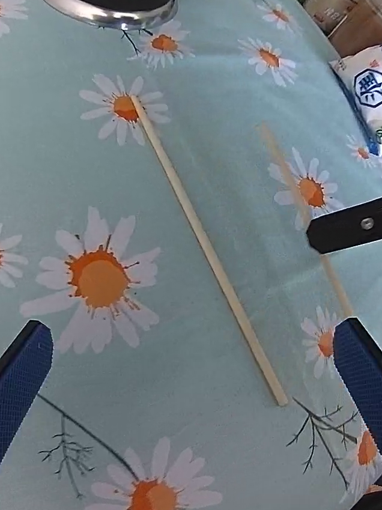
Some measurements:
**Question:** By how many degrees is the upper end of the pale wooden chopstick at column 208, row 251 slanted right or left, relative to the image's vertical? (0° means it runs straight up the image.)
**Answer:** Left by 26 degrees

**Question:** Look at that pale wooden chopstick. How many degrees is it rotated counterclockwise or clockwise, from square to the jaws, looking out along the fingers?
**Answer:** Counterclockwise by 29 degrees

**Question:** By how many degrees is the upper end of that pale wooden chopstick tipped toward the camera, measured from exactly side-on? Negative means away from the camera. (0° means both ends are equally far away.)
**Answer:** -10

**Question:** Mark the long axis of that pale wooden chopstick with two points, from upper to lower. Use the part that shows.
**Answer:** column 132, row 95 and column 284, row 406

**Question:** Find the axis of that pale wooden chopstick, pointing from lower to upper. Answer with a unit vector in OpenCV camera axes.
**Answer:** x=-0.43, y=-0.89, z=0.15

